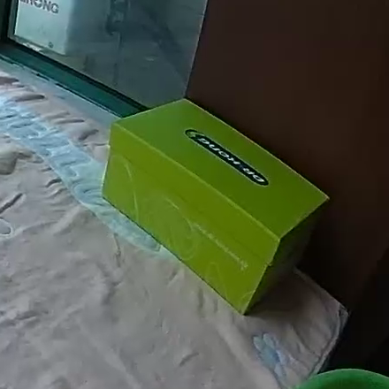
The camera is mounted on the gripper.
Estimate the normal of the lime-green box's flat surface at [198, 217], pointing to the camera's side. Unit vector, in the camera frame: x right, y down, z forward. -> [-0.55, 0.26, -0.79]
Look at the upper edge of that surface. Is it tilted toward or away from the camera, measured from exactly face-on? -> toward the camera
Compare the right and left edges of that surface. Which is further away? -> the left edge
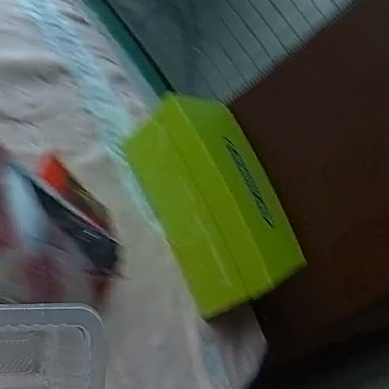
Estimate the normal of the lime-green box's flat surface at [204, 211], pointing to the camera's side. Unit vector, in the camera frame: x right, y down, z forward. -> [-0.46, 0.05, -0.89]
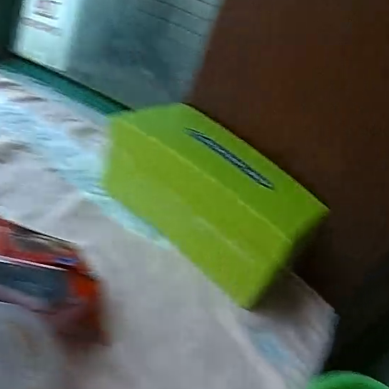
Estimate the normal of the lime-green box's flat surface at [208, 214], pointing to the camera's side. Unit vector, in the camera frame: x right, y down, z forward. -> [-0.51, 0.22, -0.83]
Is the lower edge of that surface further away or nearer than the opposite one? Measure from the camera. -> further away
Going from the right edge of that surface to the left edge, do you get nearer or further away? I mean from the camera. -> further away
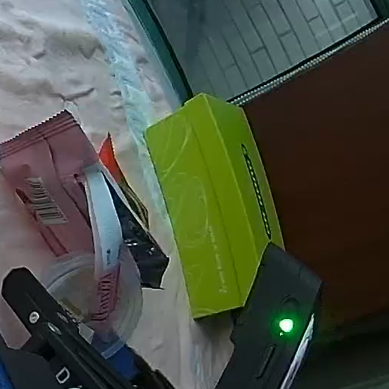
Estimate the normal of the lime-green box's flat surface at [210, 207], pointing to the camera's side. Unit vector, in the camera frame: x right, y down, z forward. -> [-0.38, 0.03, -0.92]
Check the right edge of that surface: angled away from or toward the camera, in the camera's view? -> toward the camera
